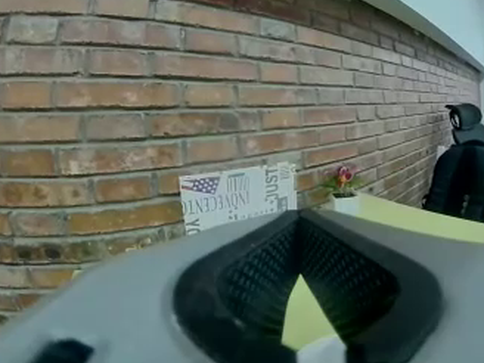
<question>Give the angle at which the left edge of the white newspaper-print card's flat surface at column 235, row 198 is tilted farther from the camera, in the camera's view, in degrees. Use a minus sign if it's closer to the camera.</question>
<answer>-18</answer>
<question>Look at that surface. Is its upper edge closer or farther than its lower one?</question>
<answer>Closer</answer>
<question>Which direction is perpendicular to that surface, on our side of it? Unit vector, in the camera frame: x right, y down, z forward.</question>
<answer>[0.32, 0.26, -0.91]</answer>
